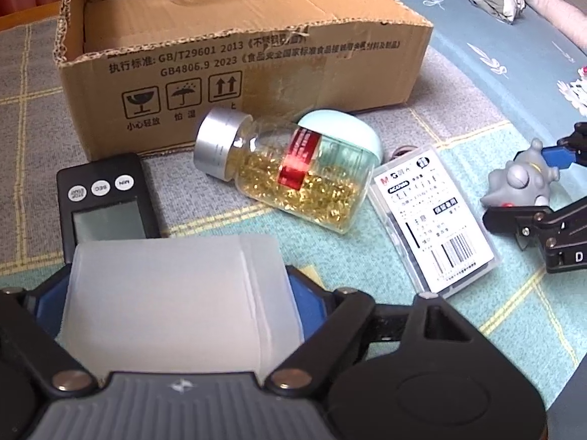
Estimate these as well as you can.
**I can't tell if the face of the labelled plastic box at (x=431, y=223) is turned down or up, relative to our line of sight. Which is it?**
Up.

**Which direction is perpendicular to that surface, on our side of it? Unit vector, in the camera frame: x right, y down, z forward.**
(-0.10, -0.38, -0.92)

